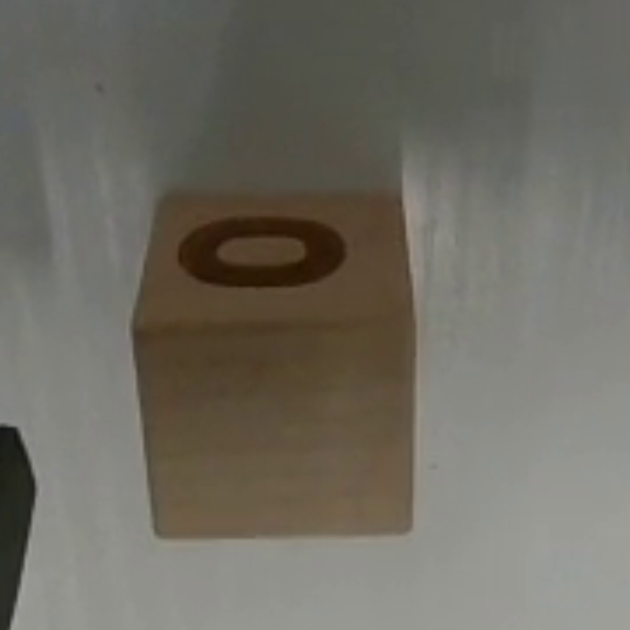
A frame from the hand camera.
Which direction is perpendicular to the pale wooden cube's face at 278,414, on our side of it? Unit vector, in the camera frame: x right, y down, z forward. [0.01, 0.49, -0.87]
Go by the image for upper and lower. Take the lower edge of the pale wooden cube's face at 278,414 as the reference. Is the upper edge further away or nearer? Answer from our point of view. Nearer
